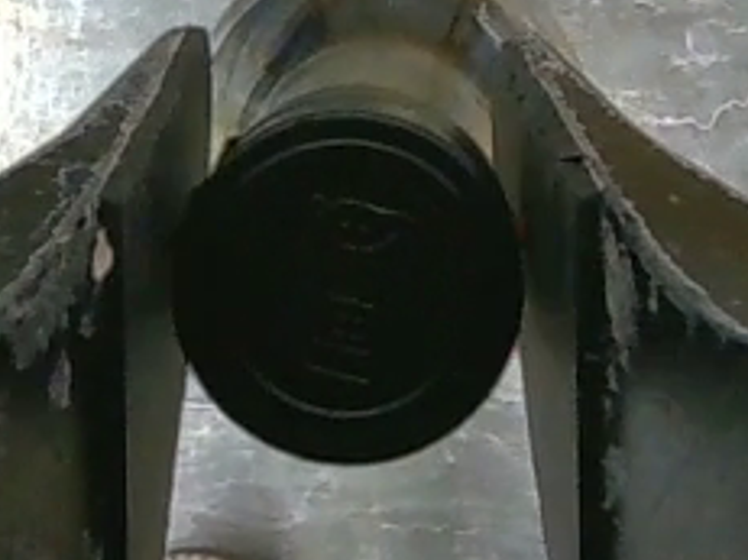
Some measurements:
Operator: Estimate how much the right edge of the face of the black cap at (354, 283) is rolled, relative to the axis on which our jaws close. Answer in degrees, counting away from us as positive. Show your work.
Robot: Normal (right, down, forward): (-0.08, 0.30, -0.95)
Line between the fingertips: (1.00, -0.01, 0.01)
Result: -6
